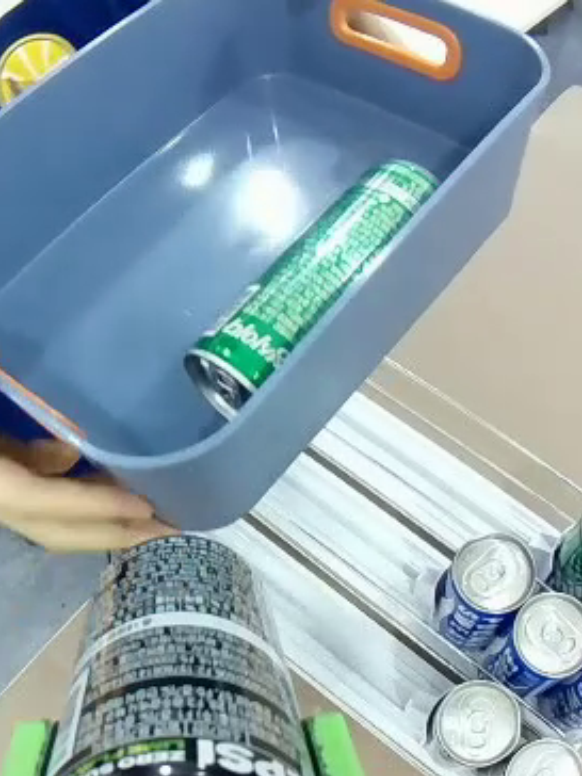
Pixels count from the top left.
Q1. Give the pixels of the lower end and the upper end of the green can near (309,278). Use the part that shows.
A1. (202,395) and (418,163)

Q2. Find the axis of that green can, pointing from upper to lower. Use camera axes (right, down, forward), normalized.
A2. x=-0.62, y=0.71, z=-0.35

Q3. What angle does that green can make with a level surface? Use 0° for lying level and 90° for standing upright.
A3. 1°.

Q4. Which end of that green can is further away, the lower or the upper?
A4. The upper end.

